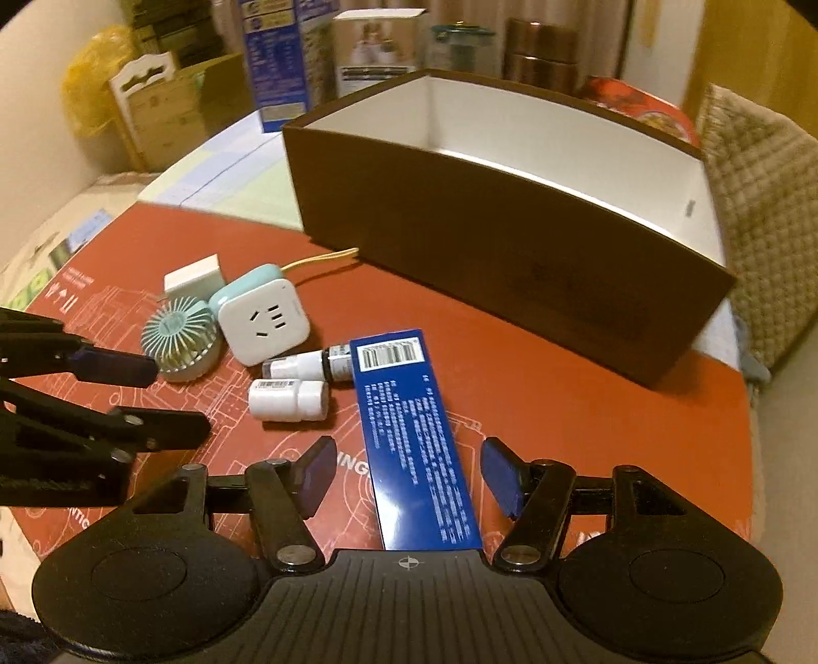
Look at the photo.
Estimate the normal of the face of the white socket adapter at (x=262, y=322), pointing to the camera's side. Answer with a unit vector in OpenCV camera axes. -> x=0.38, y=0.10, z=-0.92
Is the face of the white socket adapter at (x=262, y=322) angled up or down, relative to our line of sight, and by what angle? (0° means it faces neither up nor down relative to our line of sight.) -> 4 degrees down
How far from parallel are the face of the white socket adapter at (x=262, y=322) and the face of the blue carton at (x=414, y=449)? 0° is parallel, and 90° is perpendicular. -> 51 degrees
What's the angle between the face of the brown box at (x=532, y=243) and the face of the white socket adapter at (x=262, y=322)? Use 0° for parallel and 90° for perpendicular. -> 70 degrees
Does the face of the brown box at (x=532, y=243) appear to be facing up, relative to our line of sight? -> No
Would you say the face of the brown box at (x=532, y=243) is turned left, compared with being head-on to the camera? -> Yes
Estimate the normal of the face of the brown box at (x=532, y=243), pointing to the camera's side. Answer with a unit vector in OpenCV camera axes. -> x=-0.52, y=0.68, z=-0.51
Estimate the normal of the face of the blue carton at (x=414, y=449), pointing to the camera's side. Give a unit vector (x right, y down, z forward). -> x=-0.03, y=-0.64, z=-0.77
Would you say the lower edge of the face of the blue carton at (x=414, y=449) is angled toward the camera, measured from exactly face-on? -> Yes
